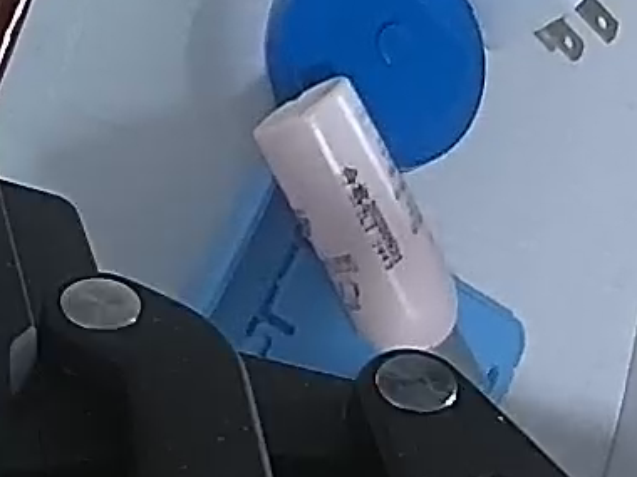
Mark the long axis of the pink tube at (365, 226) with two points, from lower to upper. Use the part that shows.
(429, 358) and (295, 96)
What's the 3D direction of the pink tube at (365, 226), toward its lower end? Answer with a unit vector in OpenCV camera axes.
[0.47, 0.85, 0.25]
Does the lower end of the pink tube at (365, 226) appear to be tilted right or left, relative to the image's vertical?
Right
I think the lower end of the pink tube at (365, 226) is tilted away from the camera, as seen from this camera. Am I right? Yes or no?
Yes
